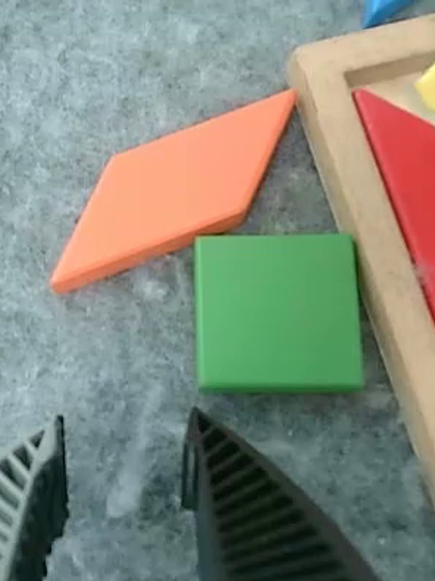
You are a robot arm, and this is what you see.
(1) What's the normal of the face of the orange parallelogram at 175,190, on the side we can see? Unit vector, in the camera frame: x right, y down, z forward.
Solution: x=0.06, y=-0.38, z=-0.92
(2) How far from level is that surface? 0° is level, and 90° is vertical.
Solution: 6°
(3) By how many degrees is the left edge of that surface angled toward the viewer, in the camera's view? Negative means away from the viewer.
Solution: 0
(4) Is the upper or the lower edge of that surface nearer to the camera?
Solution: lower
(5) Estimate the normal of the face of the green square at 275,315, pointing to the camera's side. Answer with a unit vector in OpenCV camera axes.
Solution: x=0.12, y=-0.33, z=-0.94
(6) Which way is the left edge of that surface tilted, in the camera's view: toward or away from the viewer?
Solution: toward
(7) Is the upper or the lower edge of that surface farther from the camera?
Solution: upper
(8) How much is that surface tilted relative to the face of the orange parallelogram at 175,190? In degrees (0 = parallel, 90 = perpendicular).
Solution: 4°
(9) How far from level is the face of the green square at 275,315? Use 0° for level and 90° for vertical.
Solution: 2°
